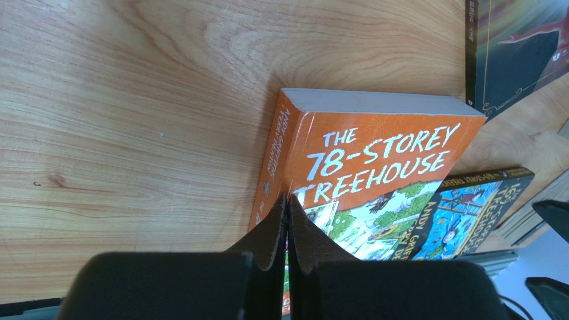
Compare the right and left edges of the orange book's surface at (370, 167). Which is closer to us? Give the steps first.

Normal (right, down, forward): [0.38, 0.59, -0.71]
Result: The left edge.

